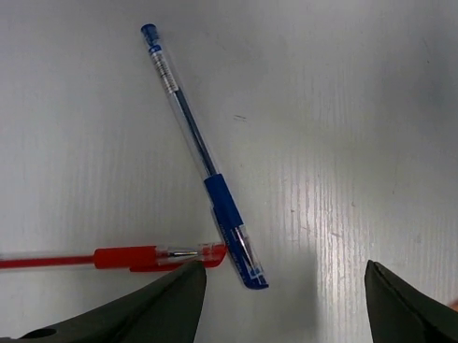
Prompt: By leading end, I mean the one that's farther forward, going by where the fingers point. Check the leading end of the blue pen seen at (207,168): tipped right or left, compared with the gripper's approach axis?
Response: left

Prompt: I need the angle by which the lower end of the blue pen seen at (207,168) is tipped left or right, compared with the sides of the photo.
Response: right by 23°

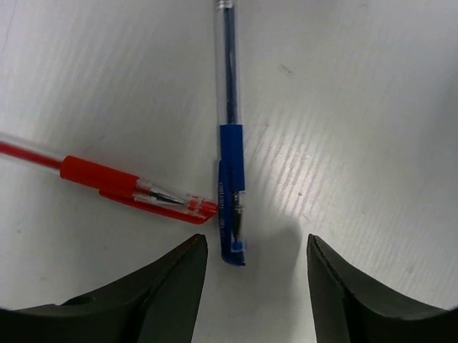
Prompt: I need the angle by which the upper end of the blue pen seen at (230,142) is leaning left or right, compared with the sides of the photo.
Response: left by 2°

